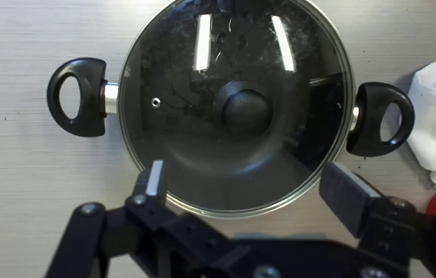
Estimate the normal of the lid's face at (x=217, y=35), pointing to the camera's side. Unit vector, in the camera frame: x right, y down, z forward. (0.05, 0.26, -0.96)
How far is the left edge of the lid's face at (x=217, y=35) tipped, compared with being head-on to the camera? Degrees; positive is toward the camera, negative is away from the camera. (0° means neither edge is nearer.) 3
